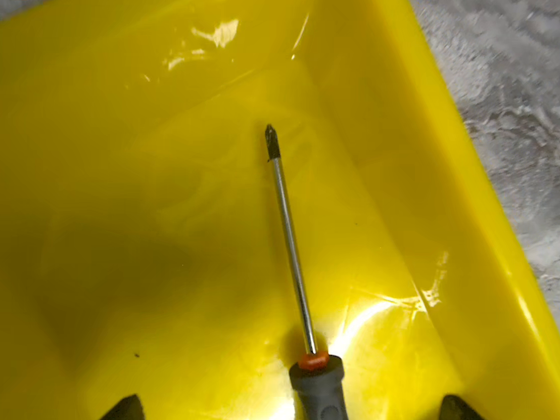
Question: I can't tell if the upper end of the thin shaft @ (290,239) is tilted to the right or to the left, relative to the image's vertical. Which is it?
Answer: to the left

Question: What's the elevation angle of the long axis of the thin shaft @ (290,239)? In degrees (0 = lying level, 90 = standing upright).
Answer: 0°

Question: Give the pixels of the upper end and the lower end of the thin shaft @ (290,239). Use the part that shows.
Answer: (268,125) and (312,354)

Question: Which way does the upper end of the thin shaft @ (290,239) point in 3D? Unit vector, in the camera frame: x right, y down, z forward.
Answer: [-0.20, -0.98, 0.05]

